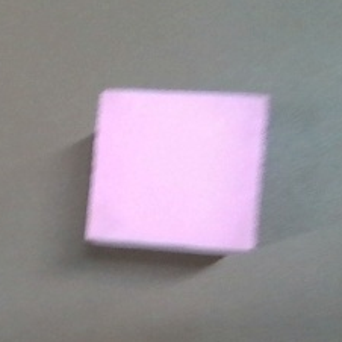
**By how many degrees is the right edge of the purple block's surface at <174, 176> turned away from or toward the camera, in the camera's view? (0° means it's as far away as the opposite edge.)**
4 degrees away from the camera

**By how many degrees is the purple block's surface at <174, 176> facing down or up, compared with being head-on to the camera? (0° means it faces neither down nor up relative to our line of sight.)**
9 degrees up

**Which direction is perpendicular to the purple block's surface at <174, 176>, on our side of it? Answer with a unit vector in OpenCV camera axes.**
x=0.07, y=-0.17, z=-0.98

